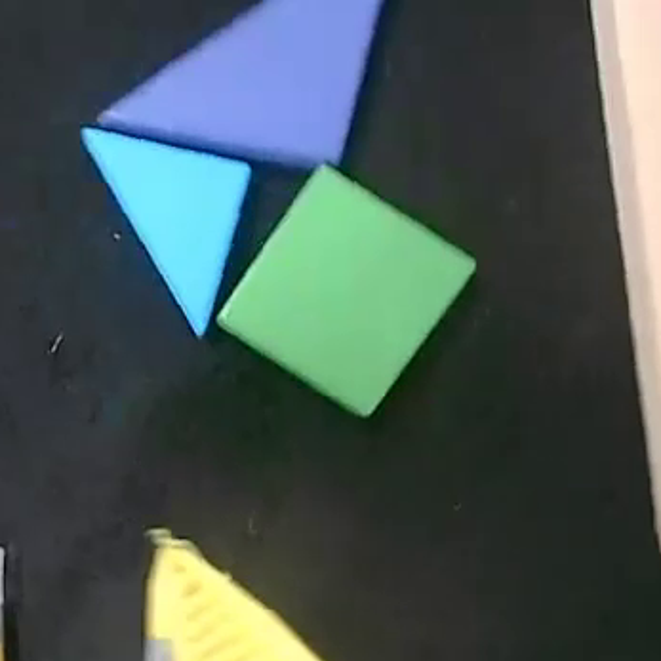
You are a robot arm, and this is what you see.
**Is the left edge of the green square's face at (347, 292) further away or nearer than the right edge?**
Nearer

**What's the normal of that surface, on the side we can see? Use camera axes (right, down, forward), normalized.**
[0.16, -0.08, -0.98]

